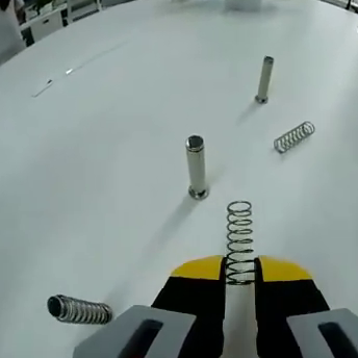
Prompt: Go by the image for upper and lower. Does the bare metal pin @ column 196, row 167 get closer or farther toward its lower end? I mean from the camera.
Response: Farther

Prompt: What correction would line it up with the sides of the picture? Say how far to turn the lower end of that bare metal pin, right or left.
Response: Turn it 5° left

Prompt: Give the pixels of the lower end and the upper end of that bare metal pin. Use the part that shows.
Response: column 199, row 199 and column 193, row 135

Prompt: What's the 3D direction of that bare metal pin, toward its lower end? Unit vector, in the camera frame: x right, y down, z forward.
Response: (0.12, 0.57, 0.82)

